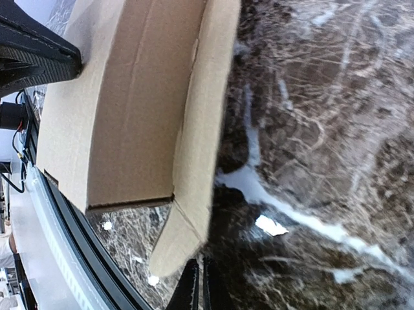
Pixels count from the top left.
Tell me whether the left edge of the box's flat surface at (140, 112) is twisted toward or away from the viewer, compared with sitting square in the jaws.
toward the viewer
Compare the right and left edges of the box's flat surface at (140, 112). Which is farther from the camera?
the right edge
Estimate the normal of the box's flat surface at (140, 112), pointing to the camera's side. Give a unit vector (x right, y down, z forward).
x=0.72, y=0.16, z=-0.68
